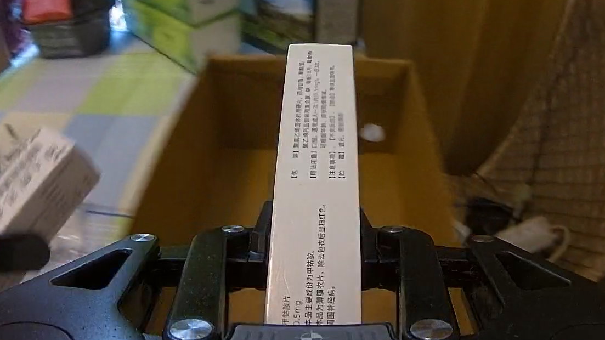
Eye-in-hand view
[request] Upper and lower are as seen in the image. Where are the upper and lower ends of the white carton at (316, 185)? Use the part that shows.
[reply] (317, 44) and (314, 325)
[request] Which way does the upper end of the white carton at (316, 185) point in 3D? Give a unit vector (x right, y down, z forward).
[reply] [0.03, -0.84, 0.54]
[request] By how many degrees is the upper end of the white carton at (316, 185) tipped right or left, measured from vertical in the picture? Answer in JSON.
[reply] {"direction": "right", "degrees": 1}
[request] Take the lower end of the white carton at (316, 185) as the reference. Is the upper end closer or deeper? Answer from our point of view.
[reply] Deeper.
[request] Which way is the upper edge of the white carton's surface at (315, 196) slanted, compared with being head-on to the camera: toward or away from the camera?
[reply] Away.
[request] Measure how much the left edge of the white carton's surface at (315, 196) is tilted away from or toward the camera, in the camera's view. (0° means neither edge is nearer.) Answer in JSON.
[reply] {"direction": "away", "degrees": 1}
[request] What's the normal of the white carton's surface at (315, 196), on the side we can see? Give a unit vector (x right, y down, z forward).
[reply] [-0.04, -0.54, -0.84]
